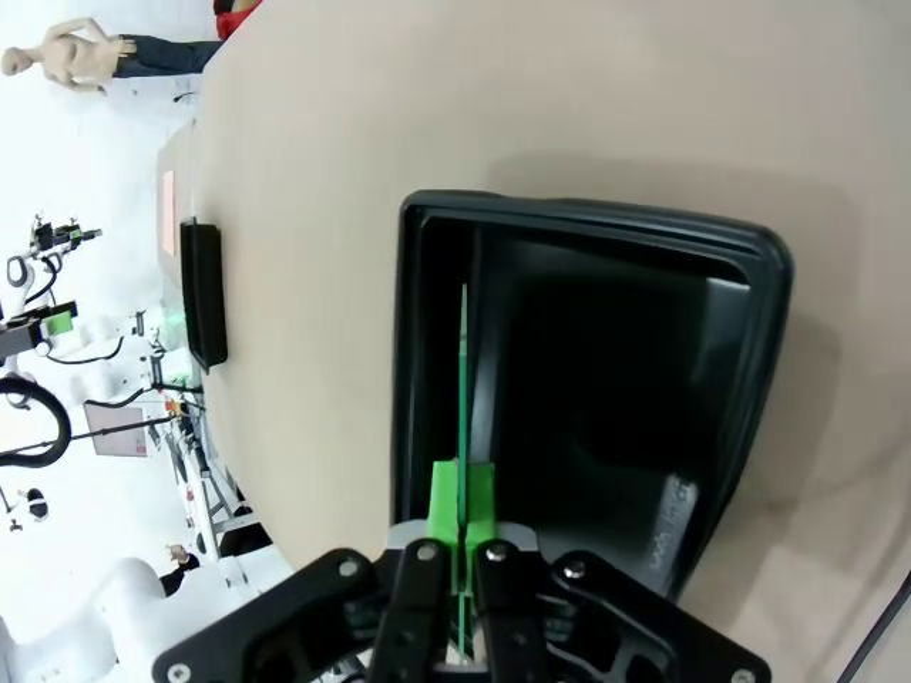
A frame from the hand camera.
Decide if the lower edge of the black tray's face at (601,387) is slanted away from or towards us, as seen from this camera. away
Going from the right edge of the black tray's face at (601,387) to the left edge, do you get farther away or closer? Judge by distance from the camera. farther away
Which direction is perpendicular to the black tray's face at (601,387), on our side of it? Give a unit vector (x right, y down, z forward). x=-0.78, y=0.13, z=-0.62
